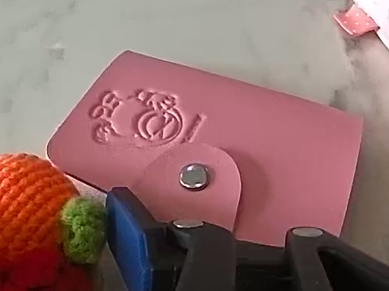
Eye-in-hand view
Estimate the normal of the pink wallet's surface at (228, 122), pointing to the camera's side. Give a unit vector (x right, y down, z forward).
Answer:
[0.07, -0.69, -0.72]
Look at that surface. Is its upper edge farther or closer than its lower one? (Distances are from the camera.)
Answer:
Farther
